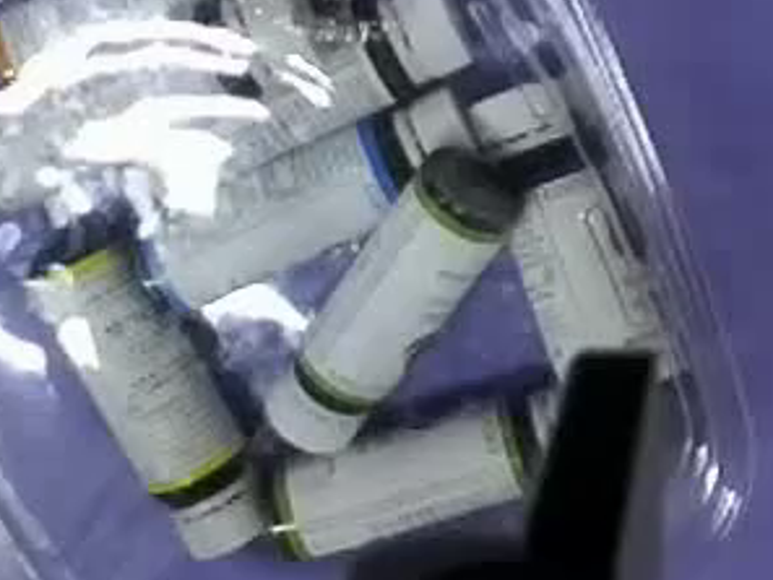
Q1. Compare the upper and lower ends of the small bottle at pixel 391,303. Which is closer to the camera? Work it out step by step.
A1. Ends: upper 491,166; lower 289,444
Axis, lower to upper (right, down, forward): (0.49, -0.69, -0.53)
Result: the upper end

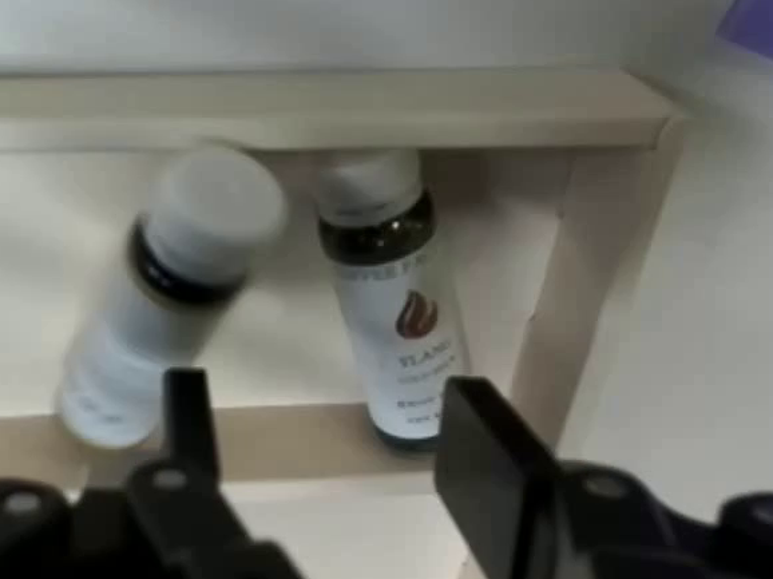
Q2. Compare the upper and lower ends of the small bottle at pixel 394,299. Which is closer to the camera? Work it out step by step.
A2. Ends: upper 370,146; lower 418,452
Axis, lower to upper (right, down, forward): (-0.13, -0.83, -0.54)
Result: the upper end

